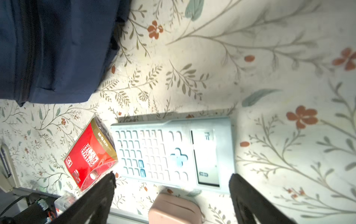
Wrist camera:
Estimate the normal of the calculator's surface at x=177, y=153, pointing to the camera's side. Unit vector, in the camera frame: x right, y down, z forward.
(-0.36, 0.21, -0.91)
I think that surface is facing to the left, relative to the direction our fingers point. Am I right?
Yes.
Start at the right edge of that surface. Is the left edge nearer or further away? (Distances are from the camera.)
Further away.
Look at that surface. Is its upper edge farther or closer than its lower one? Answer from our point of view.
Closer.
